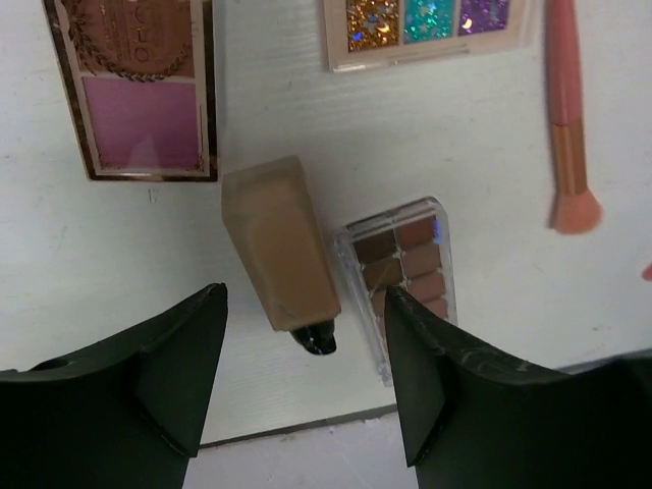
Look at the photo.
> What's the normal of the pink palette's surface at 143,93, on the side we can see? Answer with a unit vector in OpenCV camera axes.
(0.17, 0.62, -0.76)
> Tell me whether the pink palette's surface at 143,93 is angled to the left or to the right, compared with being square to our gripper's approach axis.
right
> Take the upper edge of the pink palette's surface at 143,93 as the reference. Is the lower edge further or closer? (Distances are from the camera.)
further
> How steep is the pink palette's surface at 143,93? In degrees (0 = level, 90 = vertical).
2 deg
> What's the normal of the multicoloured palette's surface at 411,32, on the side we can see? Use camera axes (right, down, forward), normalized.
(0.19, 0.62, -0.76)
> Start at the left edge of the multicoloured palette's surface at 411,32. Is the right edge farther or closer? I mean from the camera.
farther
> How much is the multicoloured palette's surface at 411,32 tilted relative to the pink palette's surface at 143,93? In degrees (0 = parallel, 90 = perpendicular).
1 deg
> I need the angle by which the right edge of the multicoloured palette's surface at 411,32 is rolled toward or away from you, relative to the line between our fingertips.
away by 11 deg
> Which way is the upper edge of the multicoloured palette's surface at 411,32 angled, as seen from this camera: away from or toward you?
toward
